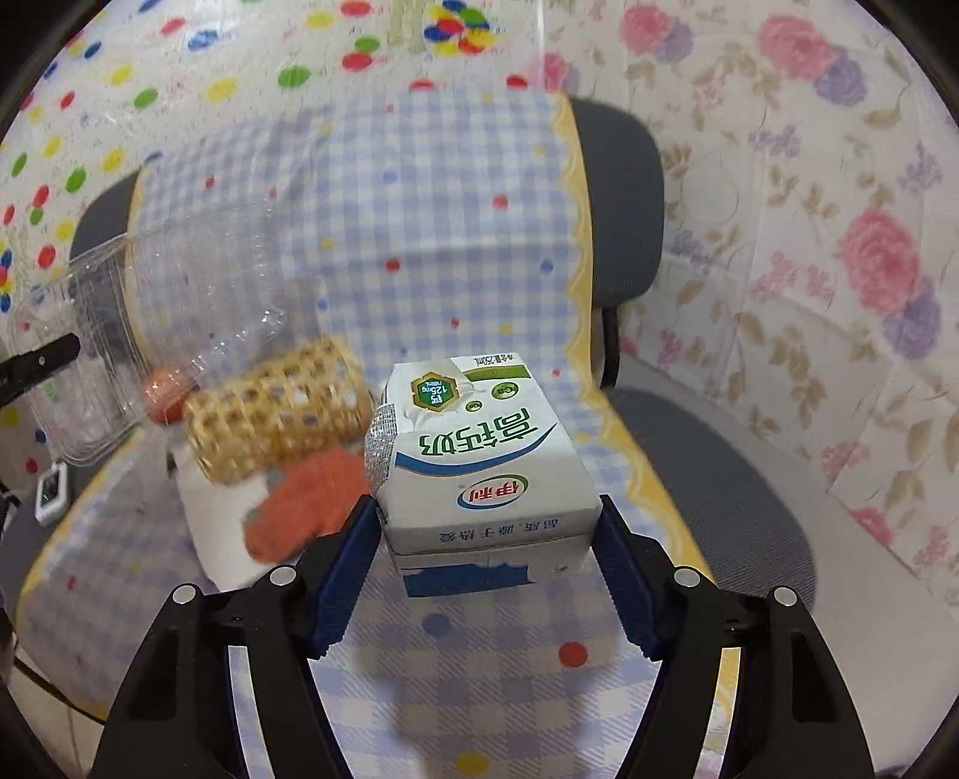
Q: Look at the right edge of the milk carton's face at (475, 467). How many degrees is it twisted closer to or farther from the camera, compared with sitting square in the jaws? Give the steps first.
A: Normal (right, down, forward): [-0.11, -0.88, -0.46]
Line between the fingertips: [1.00, 0.00, -0.01]
Result: 6° closer.
